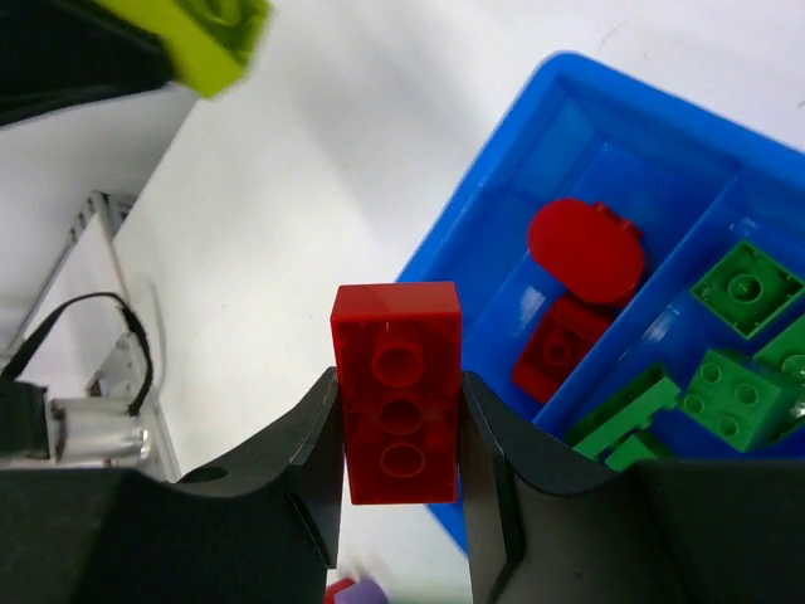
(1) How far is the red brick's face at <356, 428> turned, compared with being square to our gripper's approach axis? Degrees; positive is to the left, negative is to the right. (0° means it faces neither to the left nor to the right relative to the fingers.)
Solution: -1
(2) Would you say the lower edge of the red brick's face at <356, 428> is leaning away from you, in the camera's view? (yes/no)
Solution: yes
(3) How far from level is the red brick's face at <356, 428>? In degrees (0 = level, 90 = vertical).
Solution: 47 degrees
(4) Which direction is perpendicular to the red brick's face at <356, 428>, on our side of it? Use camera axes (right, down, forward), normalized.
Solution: [0.01, 0.38, -0.92]
